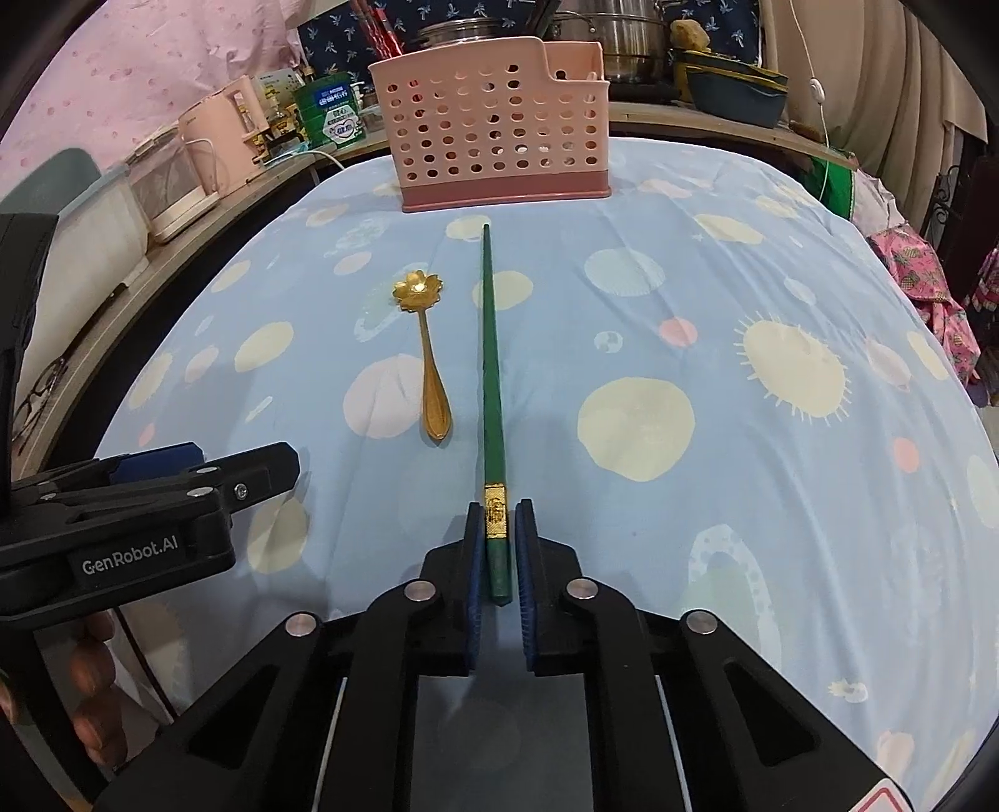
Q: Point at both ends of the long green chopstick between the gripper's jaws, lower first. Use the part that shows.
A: x=500, y=605 and x=486, y=224
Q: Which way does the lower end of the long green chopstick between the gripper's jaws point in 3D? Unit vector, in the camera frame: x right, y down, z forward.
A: (0.04, 0.77, -0.64)
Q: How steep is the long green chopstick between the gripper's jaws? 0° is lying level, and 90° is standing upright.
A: 1°
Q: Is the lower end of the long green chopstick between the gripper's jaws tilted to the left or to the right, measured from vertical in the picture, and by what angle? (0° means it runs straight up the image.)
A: Right by 2°
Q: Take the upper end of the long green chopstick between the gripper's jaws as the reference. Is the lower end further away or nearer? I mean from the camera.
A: Nearer
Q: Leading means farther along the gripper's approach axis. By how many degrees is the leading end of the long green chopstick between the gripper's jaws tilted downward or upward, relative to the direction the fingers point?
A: Up by 38°
